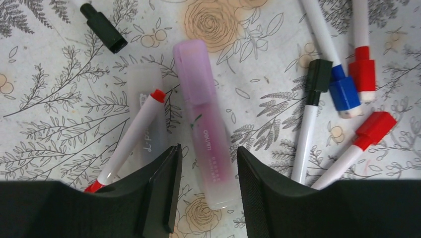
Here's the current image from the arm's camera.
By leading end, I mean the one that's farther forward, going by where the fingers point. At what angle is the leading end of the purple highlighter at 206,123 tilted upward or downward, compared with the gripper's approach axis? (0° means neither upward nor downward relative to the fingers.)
46° up
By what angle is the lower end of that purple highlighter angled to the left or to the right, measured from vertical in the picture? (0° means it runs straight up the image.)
11° right
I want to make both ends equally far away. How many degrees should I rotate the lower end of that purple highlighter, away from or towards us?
turn it 8° towards us
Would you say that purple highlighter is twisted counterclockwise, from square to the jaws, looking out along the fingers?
yep
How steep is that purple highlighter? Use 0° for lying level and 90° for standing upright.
5°
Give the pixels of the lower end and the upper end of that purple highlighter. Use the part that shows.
223,208 and 189,40
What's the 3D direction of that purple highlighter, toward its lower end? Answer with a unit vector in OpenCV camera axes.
x=0.20, y=0.98, z=0.10
